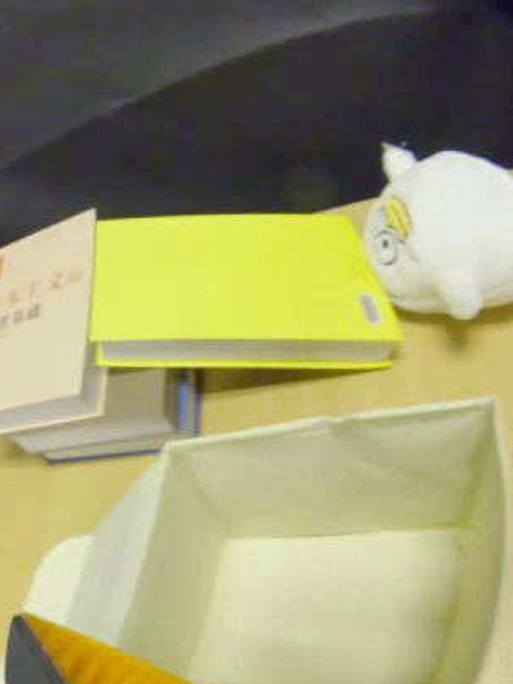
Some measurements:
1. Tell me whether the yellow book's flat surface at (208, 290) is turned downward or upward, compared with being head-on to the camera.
upward
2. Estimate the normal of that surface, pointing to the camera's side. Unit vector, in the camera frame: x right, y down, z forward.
(0.14, -0.61, -0.78)
